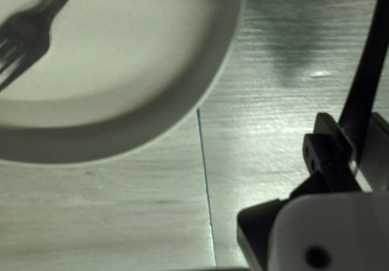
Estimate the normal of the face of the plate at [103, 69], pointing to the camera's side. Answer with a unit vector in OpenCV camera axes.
(-0.07, 0.54, -0.84)
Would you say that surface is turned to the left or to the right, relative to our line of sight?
Left
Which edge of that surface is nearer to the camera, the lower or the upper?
Upper
